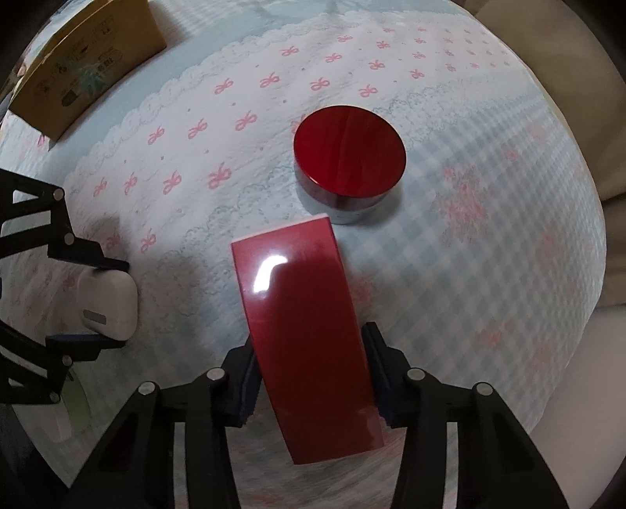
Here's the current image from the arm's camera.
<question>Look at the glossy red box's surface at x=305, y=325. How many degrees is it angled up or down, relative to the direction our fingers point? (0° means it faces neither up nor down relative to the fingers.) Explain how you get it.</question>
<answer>Normal (right, down, forward): x=-0.02, y=-0.14, z=-0.99
Fingers: x=0.00, y=-0.21, z=0.98
Result: 20 degrees up</answer>
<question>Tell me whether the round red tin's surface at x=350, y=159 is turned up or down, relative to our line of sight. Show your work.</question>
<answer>Normal (right, down, forward): x=0.03, y=-0.11, z=-0.99
Result: up</answer>
